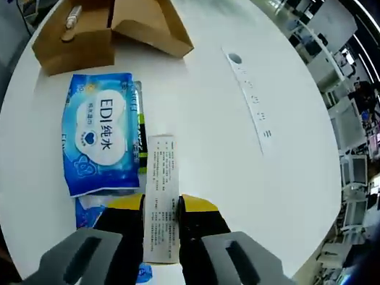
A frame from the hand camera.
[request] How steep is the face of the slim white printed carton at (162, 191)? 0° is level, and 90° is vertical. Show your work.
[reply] Normal (right, down, forward): (0.19, -0.53, -0.83)
Up: (0.32, -0.25, -0.91)
Result: 19 degrees
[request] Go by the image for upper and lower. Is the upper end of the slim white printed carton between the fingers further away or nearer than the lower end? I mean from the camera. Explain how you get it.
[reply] Ends: upper (161, 134); lower (161, 263)
Axis, lower to upper (right, down, forward): (-0.10, -0.85, 0.51)
Result: further away
